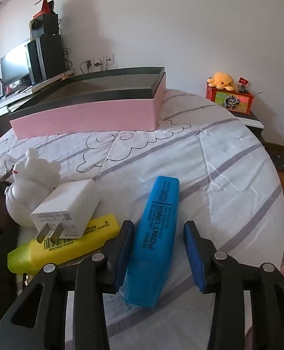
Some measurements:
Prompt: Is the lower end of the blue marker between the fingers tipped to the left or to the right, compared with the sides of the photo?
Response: to the left

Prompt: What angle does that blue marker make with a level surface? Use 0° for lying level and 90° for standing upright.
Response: 1°

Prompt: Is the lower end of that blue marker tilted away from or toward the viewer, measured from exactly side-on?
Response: toward the viewer

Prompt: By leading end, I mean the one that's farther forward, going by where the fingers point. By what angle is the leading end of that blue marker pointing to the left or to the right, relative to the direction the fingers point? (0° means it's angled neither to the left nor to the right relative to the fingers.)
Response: to the right by 14°

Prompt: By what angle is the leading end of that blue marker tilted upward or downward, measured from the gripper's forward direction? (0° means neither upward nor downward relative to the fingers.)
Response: upward by 32°

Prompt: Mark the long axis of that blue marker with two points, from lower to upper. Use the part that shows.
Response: (137, 305) and (169, 176)

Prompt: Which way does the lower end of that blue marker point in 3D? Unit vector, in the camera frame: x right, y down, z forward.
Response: [-0.27, 0.67, -0.69]

